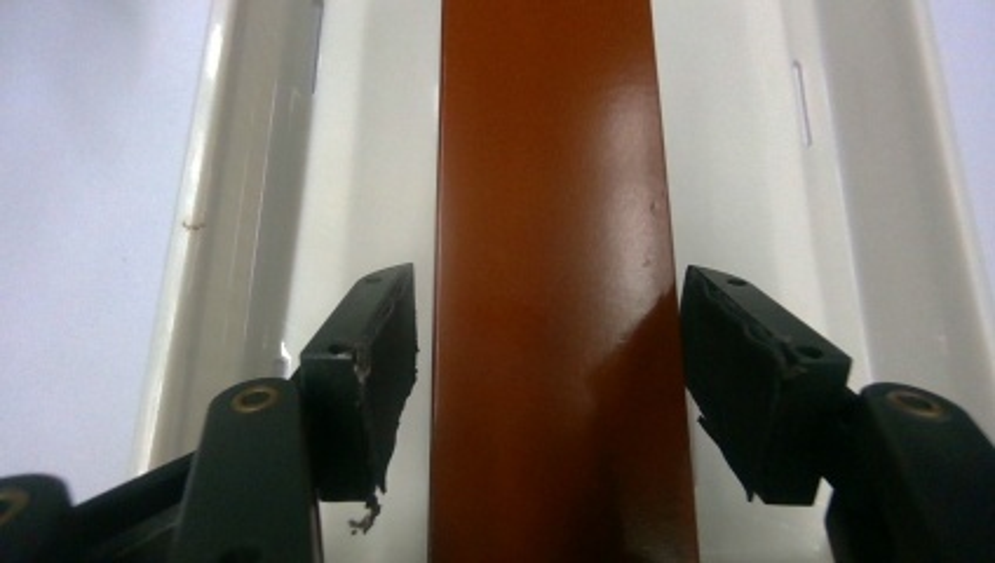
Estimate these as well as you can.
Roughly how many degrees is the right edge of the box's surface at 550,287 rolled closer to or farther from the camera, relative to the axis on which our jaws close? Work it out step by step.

Normal (right, down, forward): (0.06, -0.19, -0.98)
Line between the fingertips: (1.00, 0.01, 0.01)
Result: 3° farther

